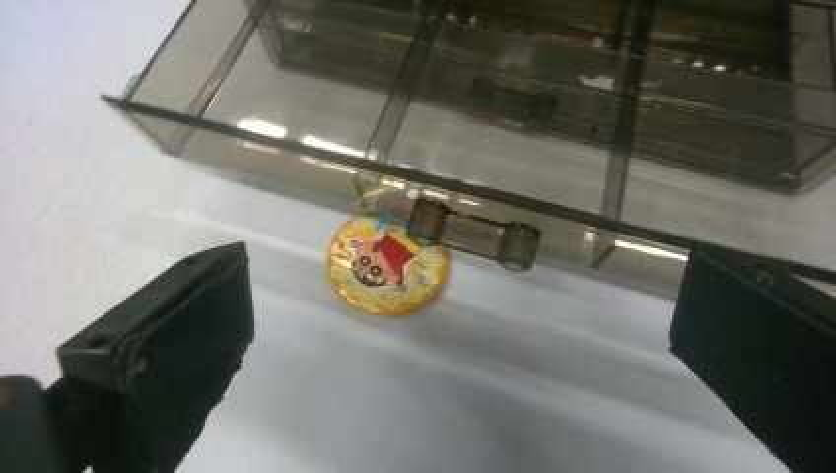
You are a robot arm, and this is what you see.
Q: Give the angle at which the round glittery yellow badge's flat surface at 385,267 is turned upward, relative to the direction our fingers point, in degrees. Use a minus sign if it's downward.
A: 44
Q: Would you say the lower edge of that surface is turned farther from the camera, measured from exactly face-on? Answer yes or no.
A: No
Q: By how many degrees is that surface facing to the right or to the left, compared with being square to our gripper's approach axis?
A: 0 degrees
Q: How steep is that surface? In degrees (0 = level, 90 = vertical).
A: 2 degrees
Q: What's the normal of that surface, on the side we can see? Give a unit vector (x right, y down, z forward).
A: x=0.01, y=-0.44, z=-0.90
